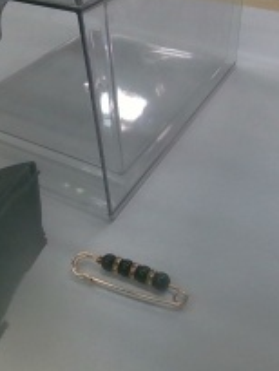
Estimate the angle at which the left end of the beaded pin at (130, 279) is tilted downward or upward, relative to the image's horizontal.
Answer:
19° up.
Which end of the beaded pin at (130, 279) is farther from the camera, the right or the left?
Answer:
Left.
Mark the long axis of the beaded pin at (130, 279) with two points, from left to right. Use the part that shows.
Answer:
(72, 260) and (187, 299)
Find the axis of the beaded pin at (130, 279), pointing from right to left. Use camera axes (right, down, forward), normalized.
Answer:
[-0.90, -0.24, 0.35]
